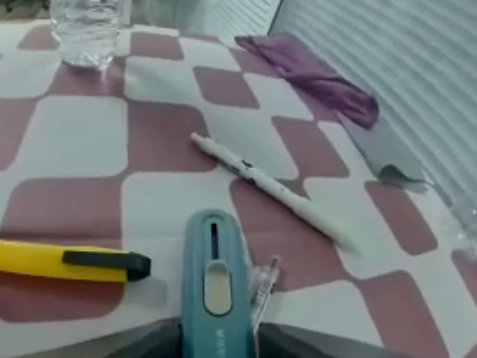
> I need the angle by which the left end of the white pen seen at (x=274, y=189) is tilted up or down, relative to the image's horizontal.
up by 34°
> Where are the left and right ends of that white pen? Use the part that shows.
(x=191, y=134) and (x=358, y=248)
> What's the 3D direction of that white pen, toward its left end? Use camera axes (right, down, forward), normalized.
[-0.81, -0.56, 0.16]
